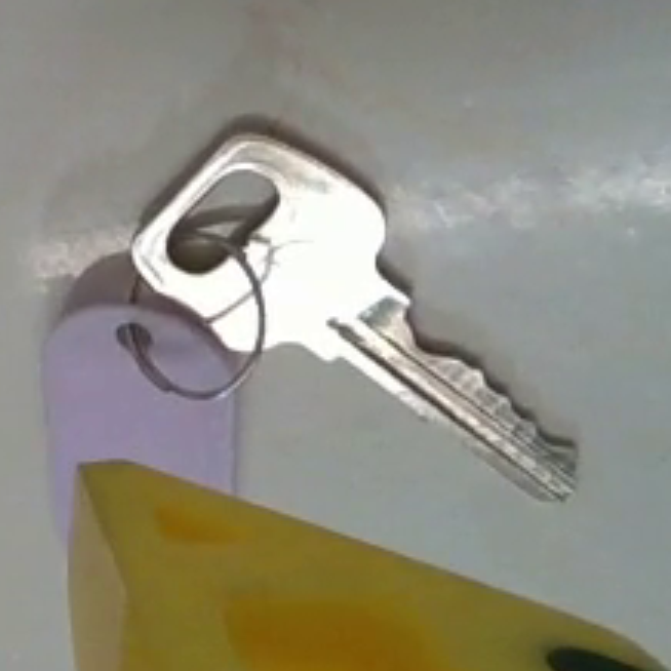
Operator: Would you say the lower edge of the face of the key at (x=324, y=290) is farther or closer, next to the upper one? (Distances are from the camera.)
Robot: farther
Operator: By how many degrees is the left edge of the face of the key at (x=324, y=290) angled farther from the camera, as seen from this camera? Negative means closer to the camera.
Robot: 8
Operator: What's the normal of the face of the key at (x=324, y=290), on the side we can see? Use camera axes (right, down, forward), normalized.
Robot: [-0.11, 0.57, -0.82]
